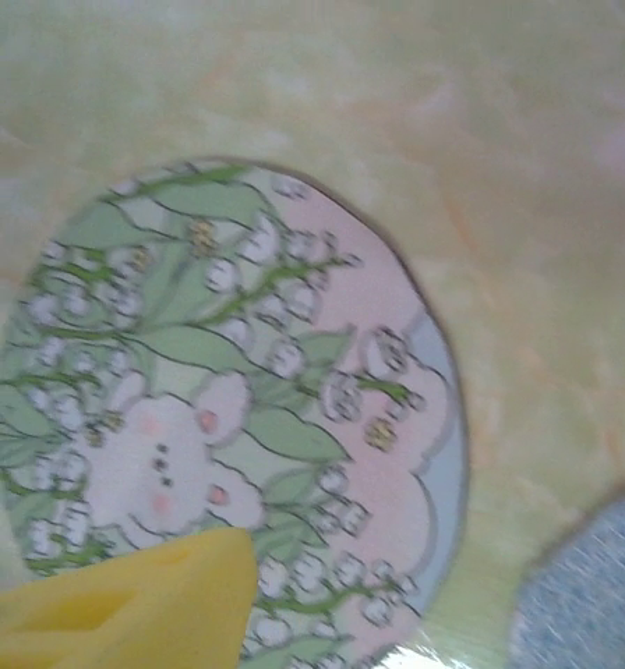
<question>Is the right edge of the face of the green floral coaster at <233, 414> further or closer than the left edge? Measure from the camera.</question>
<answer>Closer</answer>
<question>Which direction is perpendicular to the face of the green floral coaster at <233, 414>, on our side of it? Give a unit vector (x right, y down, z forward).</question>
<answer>(-0.46, 0.02, -0.89)</answer>
